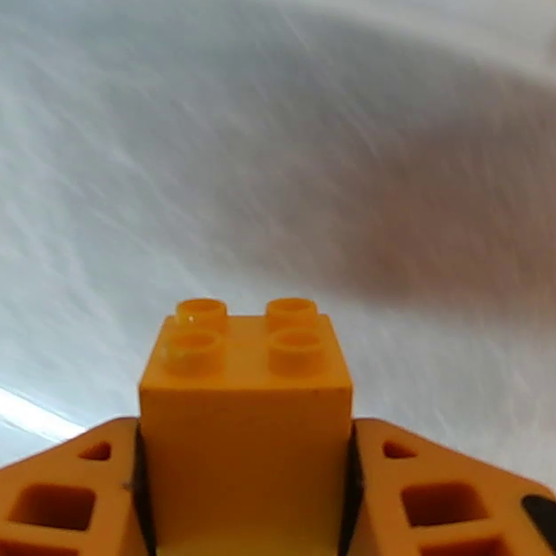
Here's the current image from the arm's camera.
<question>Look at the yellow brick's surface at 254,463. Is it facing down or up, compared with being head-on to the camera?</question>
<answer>Down.</answer>
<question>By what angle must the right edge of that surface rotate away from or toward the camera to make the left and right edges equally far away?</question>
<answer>Turn it toward the camera by 3 degrees.</answer>
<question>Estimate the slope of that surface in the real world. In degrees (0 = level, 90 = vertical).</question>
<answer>7 degrees.</answer>
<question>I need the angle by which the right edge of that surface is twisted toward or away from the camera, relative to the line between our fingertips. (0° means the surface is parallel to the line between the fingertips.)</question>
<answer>0 degrees.</answer>
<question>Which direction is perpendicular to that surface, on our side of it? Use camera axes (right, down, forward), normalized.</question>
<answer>(0.08, 0.22, -0.97)</answer>
